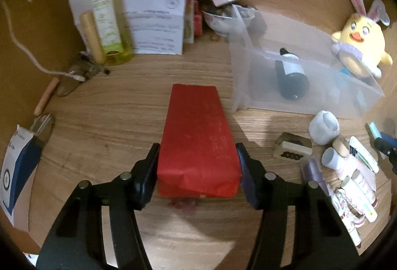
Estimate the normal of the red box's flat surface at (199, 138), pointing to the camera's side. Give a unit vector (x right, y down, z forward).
(0.10, -0.73, -0.68)
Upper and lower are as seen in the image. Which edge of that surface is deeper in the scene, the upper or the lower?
the upper edge
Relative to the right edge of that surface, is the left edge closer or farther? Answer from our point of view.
closer
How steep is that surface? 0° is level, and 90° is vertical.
19°
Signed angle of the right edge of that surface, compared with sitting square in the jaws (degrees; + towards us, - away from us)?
-5
